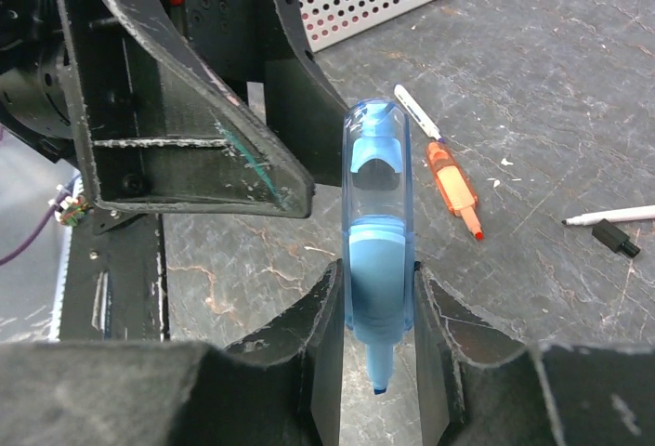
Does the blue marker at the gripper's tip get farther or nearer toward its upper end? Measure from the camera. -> nearer
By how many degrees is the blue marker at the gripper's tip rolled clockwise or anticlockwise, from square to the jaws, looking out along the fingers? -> 1 deg clockwise
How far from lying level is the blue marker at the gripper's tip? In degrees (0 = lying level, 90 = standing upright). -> 45 deg
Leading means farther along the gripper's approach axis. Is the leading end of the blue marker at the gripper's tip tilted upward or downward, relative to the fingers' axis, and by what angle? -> 54 deg up
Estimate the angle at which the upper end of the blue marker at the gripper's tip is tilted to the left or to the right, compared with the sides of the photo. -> 0 deg
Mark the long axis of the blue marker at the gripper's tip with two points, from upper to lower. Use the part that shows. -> x=380, y=99 and x=378, y=394
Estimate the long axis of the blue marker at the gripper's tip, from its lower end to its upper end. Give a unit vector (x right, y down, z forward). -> x=-0.03, y=-0.97, z=-0.25
